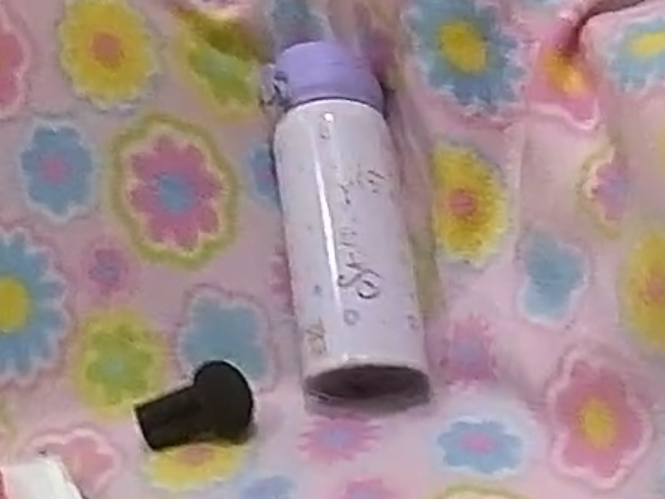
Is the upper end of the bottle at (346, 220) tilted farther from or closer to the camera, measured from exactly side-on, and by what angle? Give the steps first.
Ends: upper (320, 41); lower (364, 400)
Axis, lower to upper (right, down, forward): x=-0.07, y=-0.91, z=0.41
Result: 27 degrees farther.

